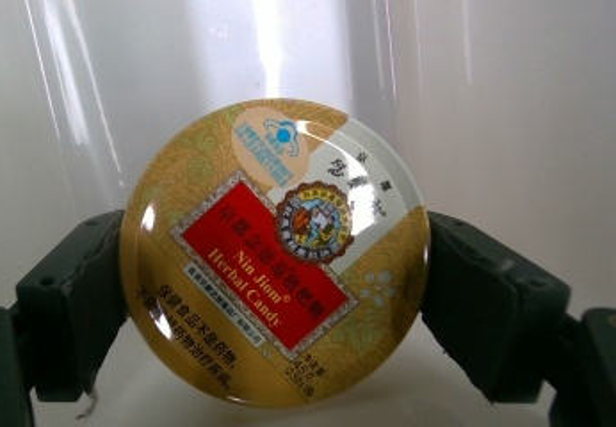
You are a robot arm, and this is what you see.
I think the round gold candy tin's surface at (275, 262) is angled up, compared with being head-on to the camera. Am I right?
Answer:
nope
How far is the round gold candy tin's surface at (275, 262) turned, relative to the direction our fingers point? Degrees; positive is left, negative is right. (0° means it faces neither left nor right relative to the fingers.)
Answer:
-1
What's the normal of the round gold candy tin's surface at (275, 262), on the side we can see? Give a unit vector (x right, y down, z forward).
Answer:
x=0.20, y=0.12, z=-0.97
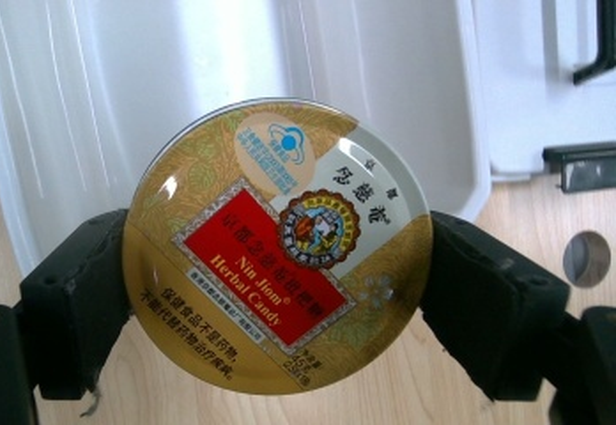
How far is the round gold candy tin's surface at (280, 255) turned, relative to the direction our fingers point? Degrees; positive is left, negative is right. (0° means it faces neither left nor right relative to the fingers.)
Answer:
-1
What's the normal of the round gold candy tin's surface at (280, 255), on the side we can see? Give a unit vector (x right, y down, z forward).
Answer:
x=0.20, y=0.22, z=-0.95
